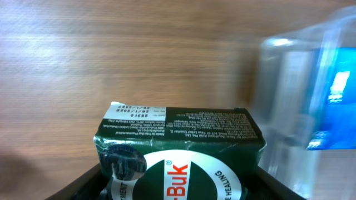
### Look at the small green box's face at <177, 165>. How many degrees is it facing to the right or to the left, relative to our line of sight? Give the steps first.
Normal (right, down, forward): x=0.01, y=0.36, z=-0.93
Result: Right by 1 degree.

